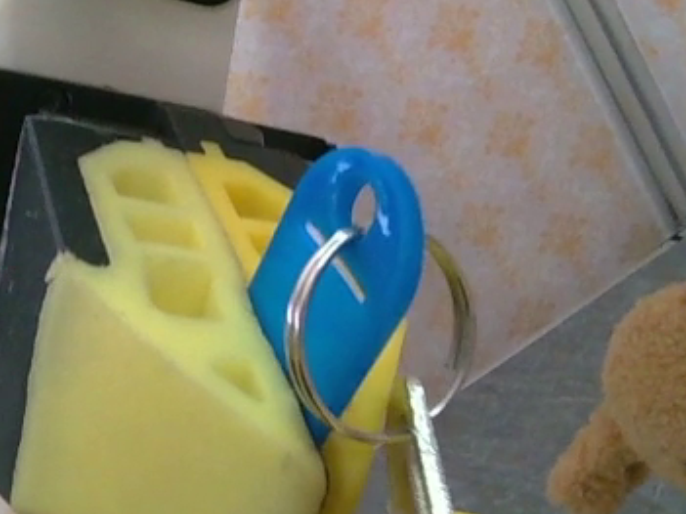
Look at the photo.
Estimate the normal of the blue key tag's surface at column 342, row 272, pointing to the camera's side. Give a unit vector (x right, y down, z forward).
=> (-0.76, -0.12, -0.63)
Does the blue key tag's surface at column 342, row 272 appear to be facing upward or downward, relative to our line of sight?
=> up
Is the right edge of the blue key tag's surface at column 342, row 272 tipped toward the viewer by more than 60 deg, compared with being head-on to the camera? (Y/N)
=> N
